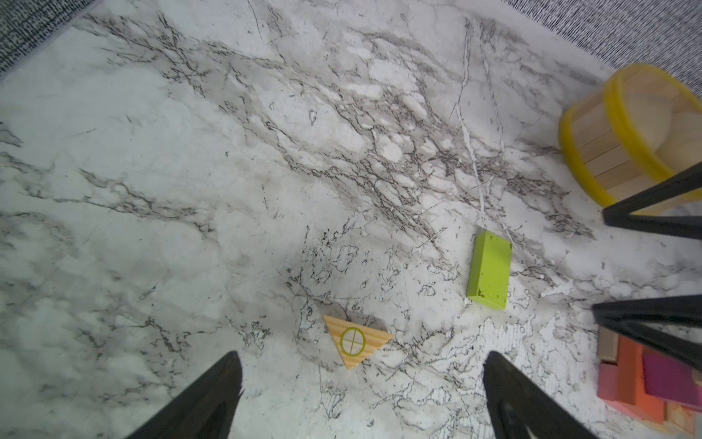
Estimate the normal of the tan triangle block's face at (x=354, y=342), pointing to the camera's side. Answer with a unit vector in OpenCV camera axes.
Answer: x=0.21, y=-0.33, z=-0.92
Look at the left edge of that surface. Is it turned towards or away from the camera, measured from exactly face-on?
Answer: Towards the camera.
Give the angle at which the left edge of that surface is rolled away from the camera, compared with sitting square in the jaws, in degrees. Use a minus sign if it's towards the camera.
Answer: -14
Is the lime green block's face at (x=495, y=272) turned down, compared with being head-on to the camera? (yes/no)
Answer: No.
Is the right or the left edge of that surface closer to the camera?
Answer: The left edge.
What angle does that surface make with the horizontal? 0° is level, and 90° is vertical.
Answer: 0°.
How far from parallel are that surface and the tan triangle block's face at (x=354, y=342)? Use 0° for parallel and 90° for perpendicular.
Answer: 0°.
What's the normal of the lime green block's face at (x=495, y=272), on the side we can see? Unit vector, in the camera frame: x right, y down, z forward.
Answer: x=0.20, y=-0.32, z=-0.92
